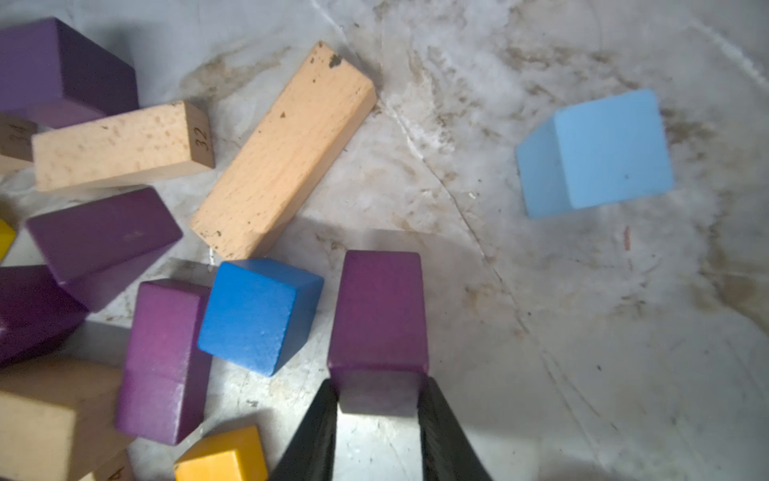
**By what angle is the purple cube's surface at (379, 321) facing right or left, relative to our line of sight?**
right by 2 degrees

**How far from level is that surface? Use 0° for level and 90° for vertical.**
43 degrees

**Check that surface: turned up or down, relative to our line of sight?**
up

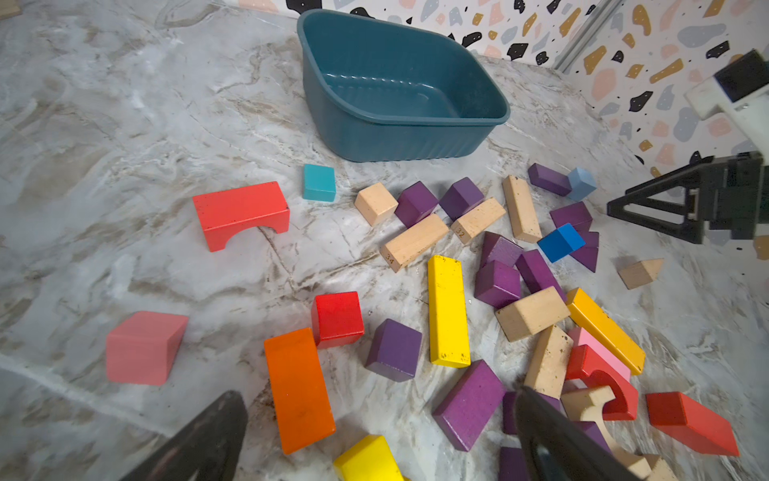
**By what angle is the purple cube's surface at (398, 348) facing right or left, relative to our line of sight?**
right by 24 degrees

